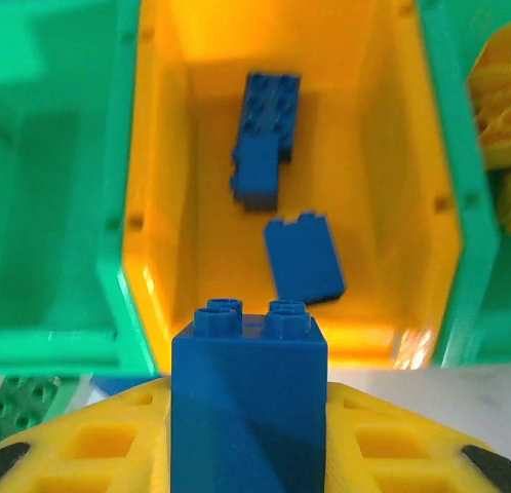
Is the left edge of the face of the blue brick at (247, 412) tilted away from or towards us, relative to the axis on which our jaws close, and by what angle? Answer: Away by 6 degrees
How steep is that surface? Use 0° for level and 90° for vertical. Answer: 9 degrees
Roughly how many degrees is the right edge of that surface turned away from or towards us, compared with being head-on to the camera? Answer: Towards by 7 degrees
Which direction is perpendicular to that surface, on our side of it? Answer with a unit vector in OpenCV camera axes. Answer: (-0.10, -0.05, -0.99)
